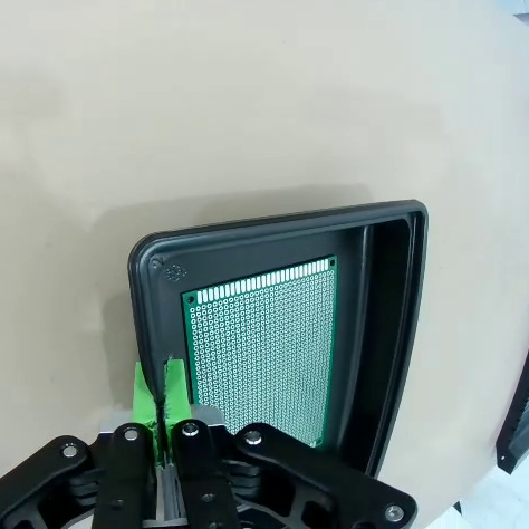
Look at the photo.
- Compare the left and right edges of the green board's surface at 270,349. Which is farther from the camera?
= Right.
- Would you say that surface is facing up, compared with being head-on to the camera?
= No.
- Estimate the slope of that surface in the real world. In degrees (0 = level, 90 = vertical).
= 2°.
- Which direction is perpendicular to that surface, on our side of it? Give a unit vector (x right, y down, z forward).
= [0.52, 0.26, -0.82]
